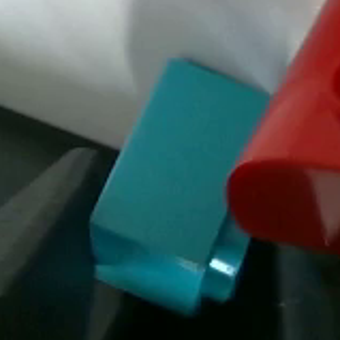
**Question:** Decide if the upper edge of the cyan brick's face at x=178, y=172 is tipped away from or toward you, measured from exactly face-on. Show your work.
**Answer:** Normal (right, down, forward): [-0.12, -0.34, -0.93]
Result: away from me

